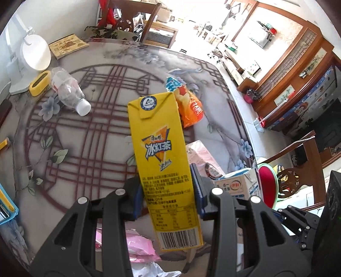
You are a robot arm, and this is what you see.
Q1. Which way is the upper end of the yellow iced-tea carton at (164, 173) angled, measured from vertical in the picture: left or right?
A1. left

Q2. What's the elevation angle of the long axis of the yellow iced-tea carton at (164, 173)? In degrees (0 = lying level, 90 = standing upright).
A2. 19 deg

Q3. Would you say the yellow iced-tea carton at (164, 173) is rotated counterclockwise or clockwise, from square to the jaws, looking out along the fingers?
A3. counterclockwise

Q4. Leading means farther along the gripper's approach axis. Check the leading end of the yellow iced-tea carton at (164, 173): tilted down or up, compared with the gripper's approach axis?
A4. up

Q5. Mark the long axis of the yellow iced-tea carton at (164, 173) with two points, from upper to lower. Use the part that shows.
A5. (150, 94) and (181, 250)

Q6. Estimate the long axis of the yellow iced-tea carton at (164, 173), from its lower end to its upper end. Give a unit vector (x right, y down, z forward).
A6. x=-0.19, y=-0.98, z=0.07

